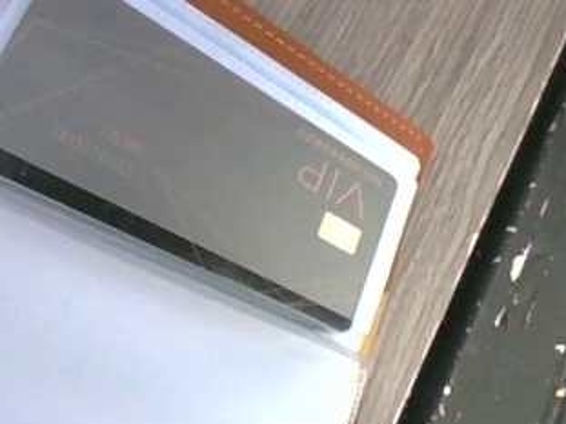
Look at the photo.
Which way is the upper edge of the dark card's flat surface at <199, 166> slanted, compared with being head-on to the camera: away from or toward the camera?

Away from the camera

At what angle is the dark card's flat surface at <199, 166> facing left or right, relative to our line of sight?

23° right

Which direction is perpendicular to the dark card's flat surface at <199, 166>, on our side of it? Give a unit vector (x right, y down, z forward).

(0.43, -0.30, -0.85)

